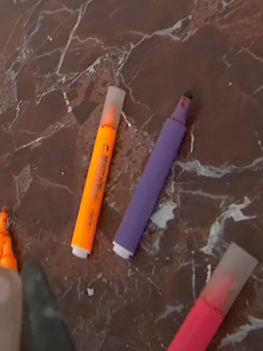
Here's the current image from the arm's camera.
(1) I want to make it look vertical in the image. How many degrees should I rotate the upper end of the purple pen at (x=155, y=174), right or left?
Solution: Turn it 23 degrees left
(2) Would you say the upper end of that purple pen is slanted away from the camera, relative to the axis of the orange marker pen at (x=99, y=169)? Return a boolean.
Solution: False
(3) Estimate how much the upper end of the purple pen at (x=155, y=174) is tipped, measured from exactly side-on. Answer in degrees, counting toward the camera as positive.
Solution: -4
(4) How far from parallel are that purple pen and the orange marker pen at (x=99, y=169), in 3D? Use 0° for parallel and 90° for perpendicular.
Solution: 17 degrees
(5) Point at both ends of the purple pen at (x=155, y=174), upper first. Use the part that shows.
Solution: (x=189, y=95) and (x=120, y=256)
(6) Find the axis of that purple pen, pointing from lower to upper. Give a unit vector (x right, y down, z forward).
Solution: [0.45, -0.89, 0.05]
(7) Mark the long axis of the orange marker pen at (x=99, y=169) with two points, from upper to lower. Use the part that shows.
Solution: (x=117, y=87) and (x=78, y=256)
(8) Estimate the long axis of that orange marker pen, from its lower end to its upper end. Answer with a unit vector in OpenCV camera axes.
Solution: [0.24, -0.94, 0.25]
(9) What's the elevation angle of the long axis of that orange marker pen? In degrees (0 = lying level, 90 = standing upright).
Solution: 1 degree
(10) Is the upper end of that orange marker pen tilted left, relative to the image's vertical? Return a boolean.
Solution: False
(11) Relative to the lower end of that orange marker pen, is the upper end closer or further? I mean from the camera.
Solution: Further
